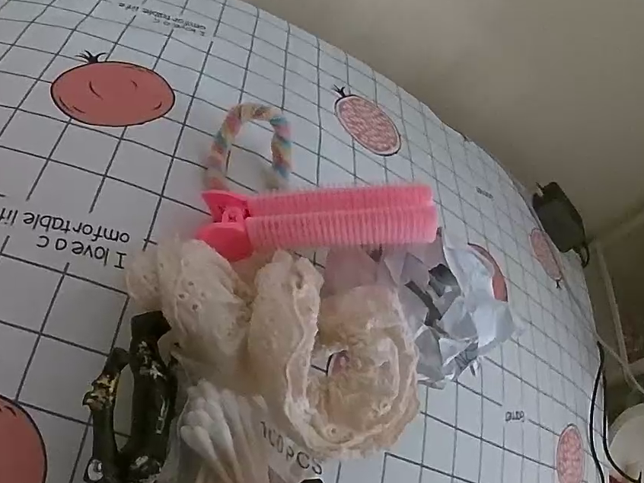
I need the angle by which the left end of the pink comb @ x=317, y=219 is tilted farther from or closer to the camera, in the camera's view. 4 degrees farther.
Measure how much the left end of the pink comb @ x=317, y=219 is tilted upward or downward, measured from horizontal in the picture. 3 degrees down.
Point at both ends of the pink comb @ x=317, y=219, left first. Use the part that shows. x=196, y=229 and x=437, y=215
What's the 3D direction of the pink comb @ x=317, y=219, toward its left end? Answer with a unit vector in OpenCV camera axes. (-1.00, 0.07, 0.06)
